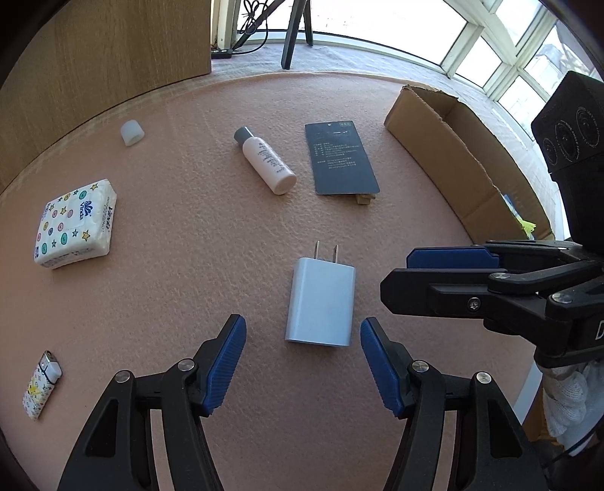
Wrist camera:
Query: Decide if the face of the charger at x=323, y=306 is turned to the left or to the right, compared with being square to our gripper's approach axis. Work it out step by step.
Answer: Normal (right, down, forward): x=0.19, y=-0.40, z=-0.89
Fingers: x=0.00, y=-0.21, z=0.98
Result: Right
